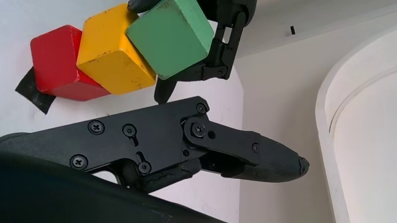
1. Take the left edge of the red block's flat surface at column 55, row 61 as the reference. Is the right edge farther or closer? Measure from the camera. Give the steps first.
Normal (right, down, forward): [-0.38, -0.10, -0.92]
Result: Closer.
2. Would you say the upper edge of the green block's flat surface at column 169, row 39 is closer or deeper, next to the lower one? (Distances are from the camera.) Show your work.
Normal (right, down, forward): [-0.09, 0.65, -0.75]
Result: Closer.
